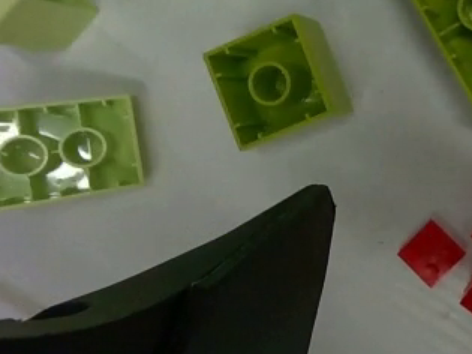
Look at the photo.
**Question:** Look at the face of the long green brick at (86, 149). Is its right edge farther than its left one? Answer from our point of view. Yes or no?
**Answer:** No.

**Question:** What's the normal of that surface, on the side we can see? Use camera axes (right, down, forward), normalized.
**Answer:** [-0.09, 0.12, -0.99]

